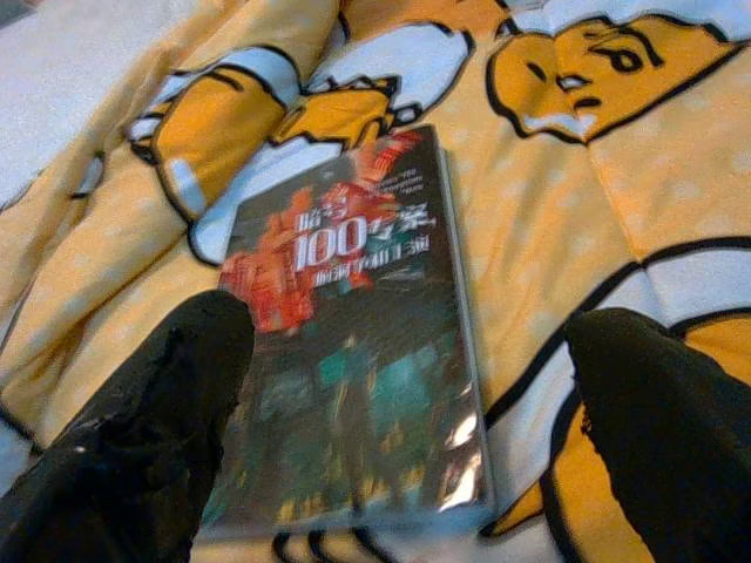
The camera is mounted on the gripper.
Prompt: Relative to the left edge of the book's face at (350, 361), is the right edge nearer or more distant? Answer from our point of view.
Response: Nearer.

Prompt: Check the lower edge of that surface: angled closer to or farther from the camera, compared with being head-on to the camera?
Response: Closer.

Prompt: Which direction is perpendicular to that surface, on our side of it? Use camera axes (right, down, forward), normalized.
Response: (-0.45, -0.53, -0.72)

